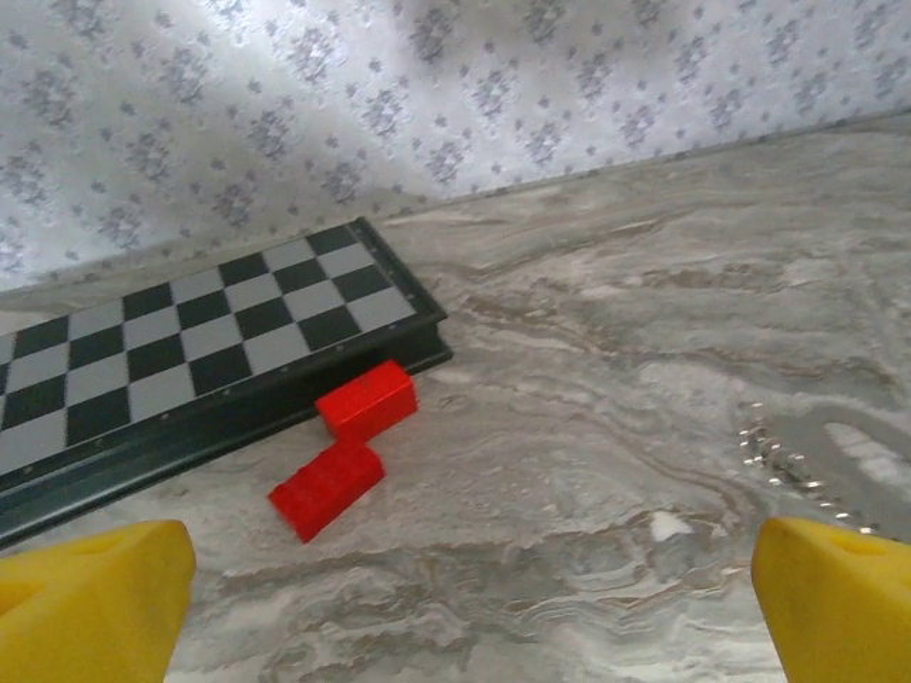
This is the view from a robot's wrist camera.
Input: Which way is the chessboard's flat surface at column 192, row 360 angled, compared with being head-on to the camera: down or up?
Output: up
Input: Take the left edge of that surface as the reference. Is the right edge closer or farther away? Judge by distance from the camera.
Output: closer
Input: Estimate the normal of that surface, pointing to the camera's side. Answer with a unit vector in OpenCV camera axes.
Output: (-0.09, -0.74, -0.66)
